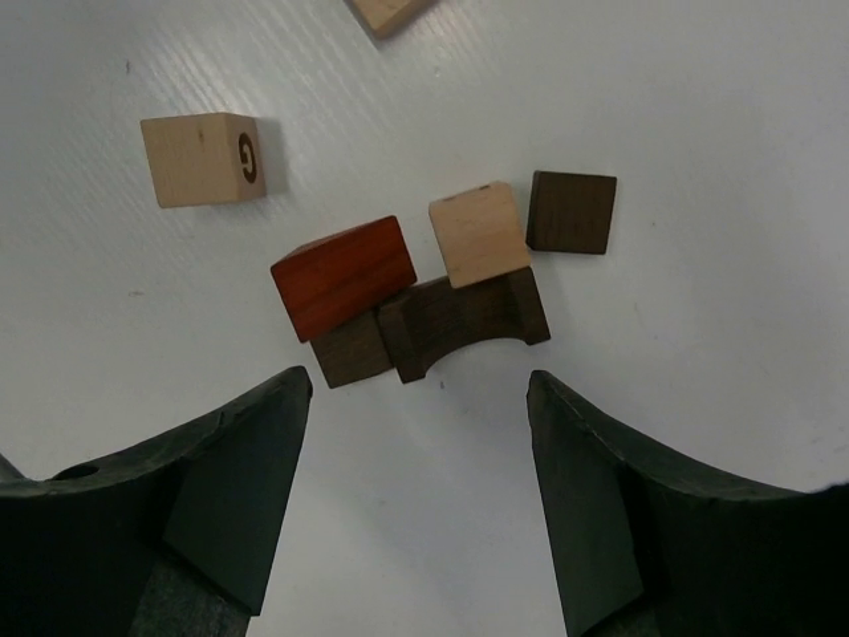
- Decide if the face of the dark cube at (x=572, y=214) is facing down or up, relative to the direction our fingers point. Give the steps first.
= Normal (right, down, forward): (-0.02, 0.27, -0.96)
Fingers: (0.02, -0.77, 0.64)
Result: up
